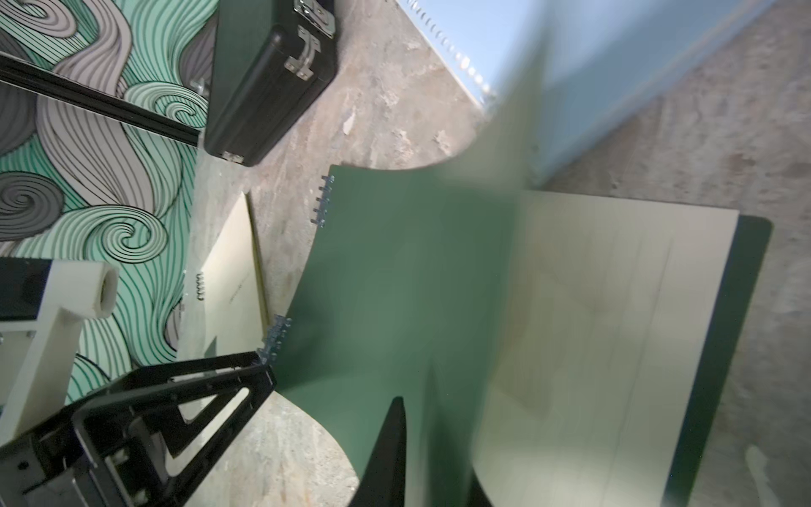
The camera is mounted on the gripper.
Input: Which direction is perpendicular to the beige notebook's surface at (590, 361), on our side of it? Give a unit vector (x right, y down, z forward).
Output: [-0.64, -0.14, -0.75]
